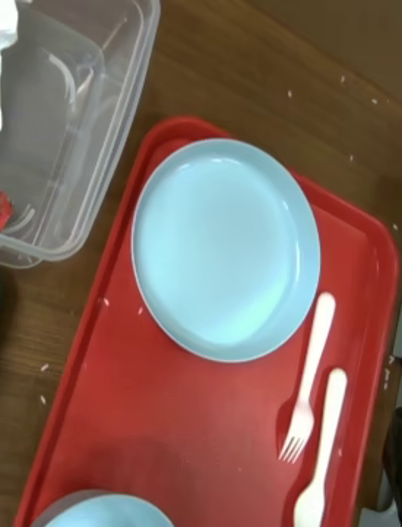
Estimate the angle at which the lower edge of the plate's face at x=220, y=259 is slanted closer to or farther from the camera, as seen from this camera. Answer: 5 degrees closer to the camera
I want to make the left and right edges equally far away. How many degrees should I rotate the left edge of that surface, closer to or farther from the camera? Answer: turn it 31 degrees farther from the camera
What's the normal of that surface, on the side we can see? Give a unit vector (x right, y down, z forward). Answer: x=0.48, y=-0.07, z=-0.87
